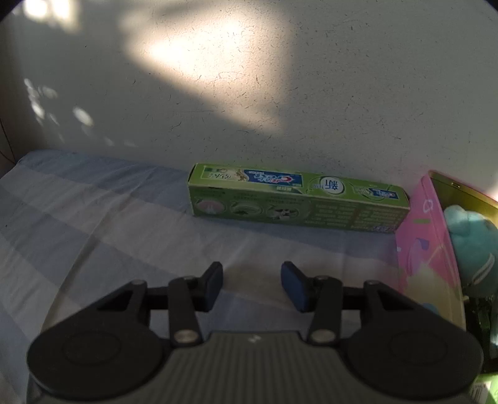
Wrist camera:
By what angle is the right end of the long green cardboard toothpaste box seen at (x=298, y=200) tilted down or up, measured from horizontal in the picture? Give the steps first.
Ends: right (x=408, y=215); left (x=187, y=187)
Result: 7 degrees down

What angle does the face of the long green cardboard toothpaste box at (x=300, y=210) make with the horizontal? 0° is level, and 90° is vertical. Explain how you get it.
Normal (right, down, forward): (-0.08, 0.56, -0.82)
Up: (0.04, -0.73, -0.68)
Result: 81 degrees

